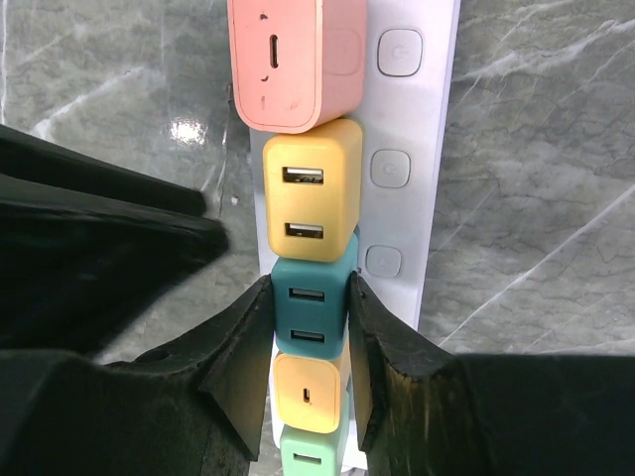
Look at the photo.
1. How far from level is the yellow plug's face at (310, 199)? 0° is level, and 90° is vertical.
3°
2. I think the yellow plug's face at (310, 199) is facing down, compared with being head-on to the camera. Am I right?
Yes
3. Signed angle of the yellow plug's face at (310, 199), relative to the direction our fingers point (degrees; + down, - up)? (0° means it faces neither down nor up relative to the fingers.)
-26
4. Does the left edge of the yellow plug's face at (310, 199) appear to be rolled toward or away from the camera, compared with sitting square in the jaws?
Away from the camera
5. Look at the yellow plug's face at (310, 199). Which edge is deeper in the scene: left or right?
The left edge
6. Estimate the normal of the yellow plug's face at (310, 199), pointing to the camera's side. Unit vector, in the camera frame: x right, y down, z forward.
(-0.21, 0.41, -0.89)
